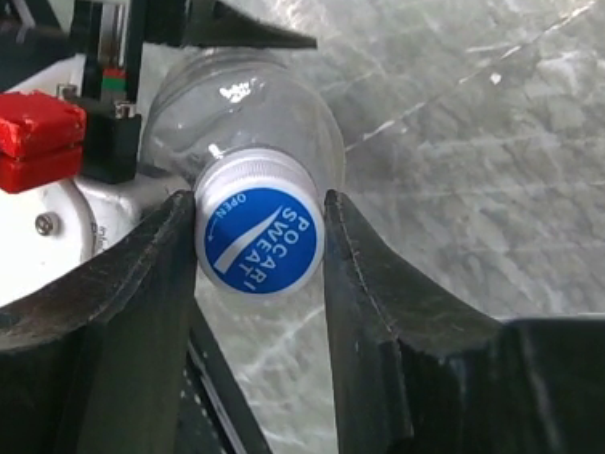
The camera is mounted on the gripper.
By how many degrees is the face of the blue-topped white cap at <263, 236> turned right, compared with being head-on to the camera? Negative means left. 0
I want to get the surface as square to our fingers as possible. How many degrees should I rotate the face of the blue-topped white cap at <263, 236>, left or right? Turn it left by 2 degrees
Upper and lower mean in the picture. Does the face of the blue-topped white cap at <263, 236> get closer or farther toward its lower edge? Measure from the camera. Farther
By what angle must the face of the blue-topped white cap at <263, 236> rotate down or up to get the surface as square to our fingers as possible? Turn it down by 38 degrees
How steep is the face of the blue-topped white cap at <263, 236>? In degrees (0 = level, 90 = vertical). 27 degrees
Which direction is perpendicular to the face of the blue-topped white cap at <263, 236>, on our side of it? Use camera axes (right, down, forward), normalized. [0.05, 0.36, -0.93]
